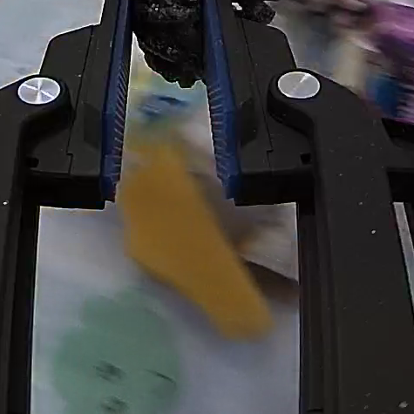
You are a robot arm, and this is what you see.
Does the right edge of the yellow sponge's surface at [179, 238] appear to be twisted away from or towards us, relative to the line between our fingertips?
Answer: Towards.
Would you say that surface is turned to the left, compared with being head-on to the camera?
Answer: Yes.
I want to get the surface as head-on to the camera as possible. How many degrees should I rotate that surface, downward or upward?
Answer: Turn it 24 deg down.
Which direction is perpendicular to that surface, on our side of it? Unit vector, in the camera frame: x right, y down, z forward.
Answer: (-0.33, -0.42, -0.85)
